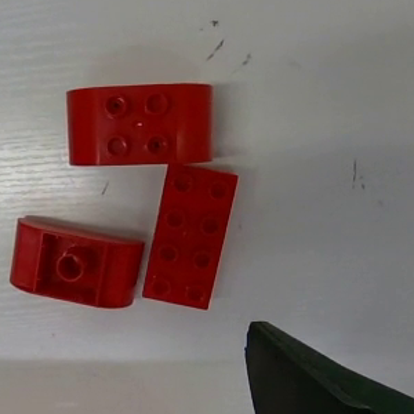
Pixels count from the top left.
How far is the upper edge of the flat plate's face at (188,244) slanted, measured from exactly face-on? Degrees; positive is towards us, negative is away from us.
10
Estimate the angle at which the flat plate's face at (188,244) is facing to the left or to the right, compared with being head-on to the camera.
2° right.
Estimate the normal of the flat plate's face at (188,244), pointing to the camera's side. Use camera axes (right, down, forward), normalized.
[0.07, 0.11, -0.99]
